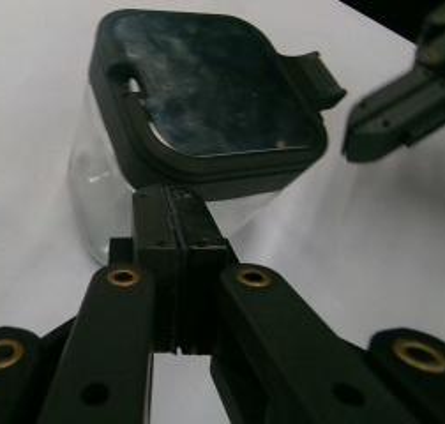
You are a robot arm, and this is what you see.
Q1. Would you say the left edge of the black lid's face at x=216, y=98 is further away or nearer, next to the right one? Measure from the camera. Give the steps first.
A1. Normal (right, down, forward): [0.43, -0.47, -0.77]
Result: nearer

